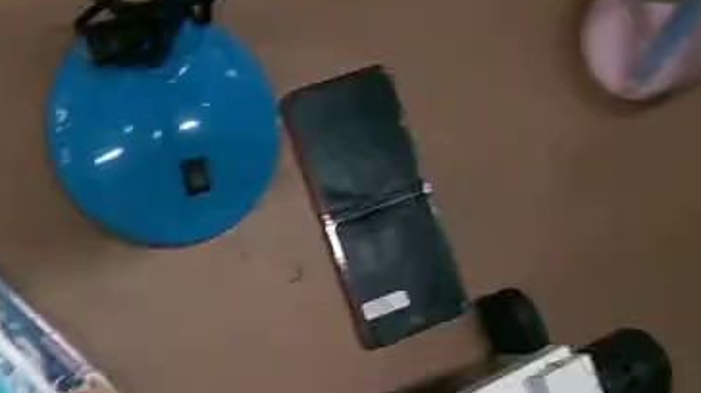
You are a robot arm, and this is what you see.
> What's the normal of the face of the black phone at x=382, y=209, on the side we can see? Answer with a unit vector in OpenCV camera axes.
x=0.39, y=-0.20, z=-0.90
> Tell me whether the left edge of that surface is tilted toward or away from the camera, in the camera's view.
Toward the camera.
